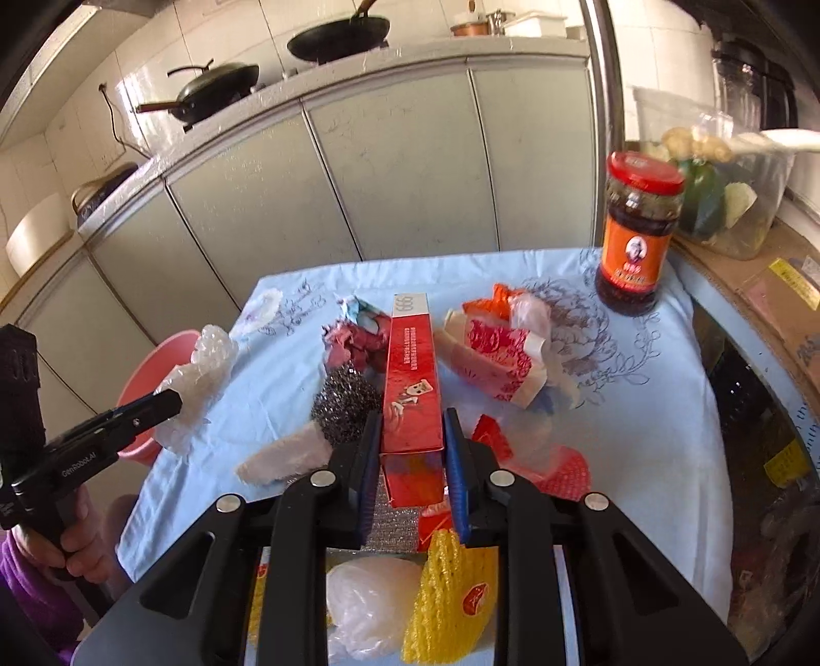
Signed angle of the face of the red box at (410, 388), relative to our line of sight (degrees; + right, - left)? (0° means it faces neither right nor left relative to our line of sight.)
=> -9
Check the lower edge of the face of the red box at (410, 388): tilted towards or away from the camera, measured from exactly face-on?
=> towards the camera
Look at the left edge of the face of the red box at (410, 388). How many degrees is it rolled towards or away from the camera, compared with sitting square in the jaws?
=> away from the camera by 6 degrees
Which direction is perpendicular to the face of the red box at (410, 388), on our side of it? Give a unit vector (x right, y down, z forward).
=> x=-0.10, y=-0.84, z=-0.53
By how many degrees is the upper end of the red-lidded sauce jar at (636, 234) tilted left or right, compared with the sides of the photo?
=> right by 8 degrees
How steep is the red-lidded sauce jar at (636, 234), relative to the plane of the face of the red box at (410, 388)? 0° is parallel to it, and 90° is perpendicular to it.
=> 73 degrees
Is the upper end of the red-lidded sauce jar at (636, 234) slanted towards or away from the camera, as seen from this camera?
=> towards the camera
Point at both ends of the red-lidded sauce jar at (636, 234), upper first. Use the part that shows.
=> (642, 153) and (620, 313)
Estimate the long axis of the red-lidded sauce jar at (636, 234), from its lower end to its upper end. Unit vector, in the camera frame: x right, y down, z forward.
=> x=-0.27, y=-0.67, z=-0.69
